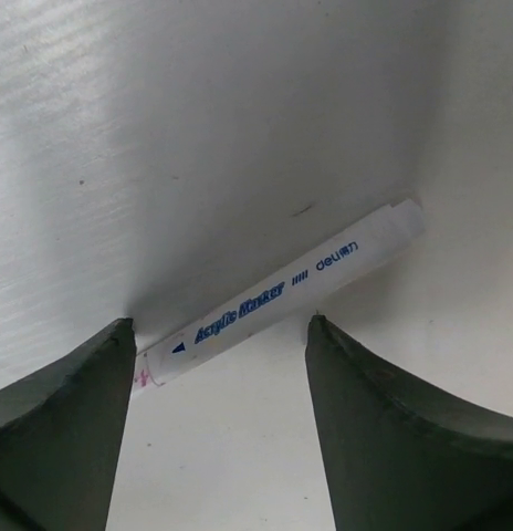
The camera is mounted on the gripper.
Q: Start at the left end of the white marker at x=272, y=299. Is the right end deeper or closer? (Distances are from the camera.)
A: closer
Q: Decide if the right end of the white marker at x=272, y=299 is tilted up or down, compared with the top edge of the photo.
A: up
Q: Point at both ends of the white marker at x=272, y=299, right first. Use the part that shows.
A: x=422, y=211 and x=126, y=383
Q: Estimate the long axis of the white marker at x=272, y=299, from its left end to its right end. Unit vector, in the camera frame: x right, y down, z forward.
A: (0.82, -0.51, -0.25)
